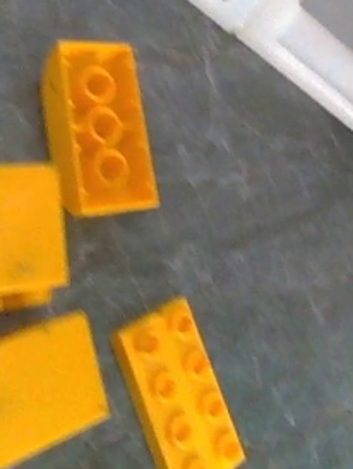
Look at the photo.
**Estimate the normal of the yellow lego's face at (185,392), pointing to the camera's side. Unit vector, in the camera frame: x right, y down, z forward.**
(0.51, -0.13, -0.85)

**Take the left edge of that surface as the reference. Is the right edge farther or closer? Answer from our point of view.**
farther

